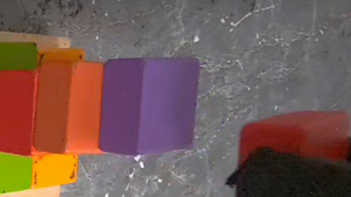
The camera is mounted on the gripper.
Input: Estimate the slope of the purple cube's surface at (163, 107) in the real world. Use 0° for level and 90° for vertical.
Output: 1 degree.
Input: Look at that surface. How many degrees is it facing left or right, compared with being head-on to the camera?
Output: Right by 57 degrees.
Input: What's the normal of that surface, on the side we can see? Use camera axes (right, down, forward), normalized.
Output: x=0.85, y=0.06, z=-0.53
